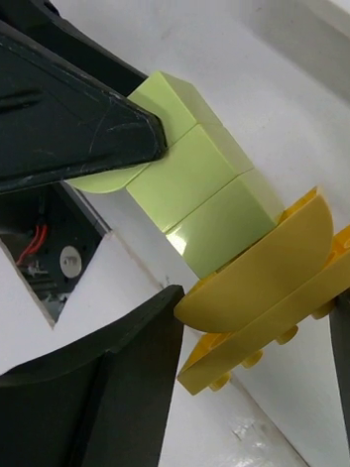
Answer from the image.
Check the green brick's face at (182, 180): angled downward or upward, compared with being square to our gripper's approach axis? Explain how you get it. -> Normal (right, down, forward): [-0.36, 0.30, -0.88]
Fingers: [0.15, -0.75, 0.64]
Result: Upward.
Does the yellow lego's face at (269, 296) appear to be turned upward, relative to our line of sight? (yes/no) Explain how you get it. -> Normal (right, down, forward): [-0.31, 0.22, -0.93]
Result: No.
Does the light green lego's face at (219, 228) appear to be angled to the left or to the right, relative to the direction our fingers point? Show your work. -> Normal (right, down, forward): [-0.39, 0.28, -0.88]
Fingers: [0.15, -0.75, 0.64]
Result: To the left.
